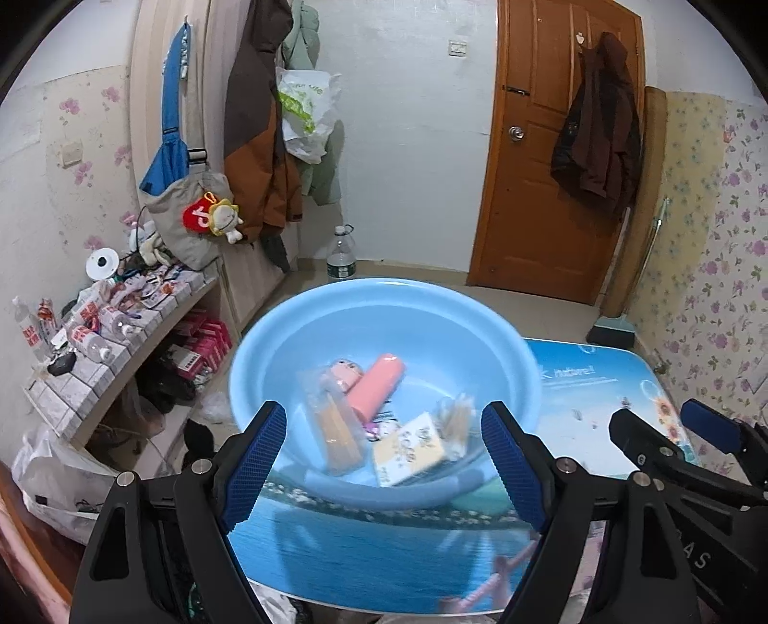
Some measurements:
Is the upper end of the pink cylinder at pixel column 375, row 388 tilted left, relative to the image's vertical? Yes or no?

No.

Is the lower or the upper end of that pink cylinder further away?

Upper.

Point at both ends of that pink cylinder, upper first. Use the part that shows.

column 397, row 356 and column 352, row 419

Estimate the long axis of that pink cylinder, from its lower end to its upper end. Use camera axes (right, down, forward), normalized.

(0.44, -0.48, 0.76)

